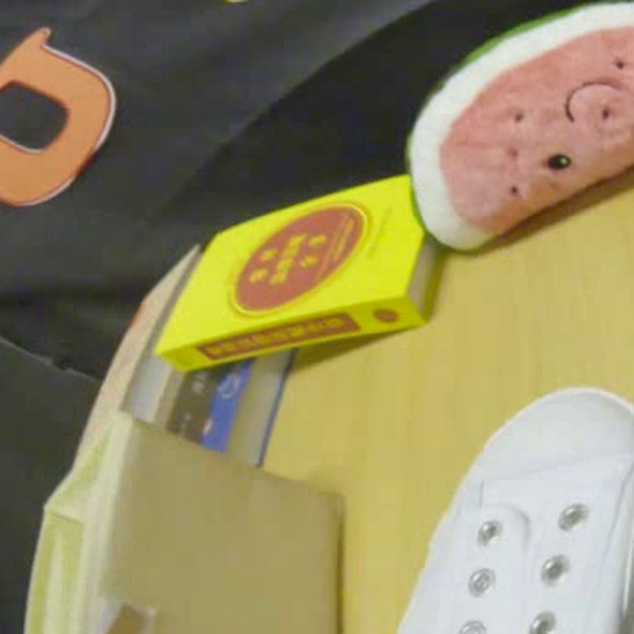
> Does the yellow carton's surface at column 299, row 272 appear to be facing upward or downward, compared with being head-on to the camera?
up
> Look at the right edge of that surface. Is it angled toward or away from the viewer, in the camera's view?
toward
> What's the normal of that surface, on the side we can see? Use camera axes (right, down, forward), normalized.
(-0.55, -0.56, -0.61)
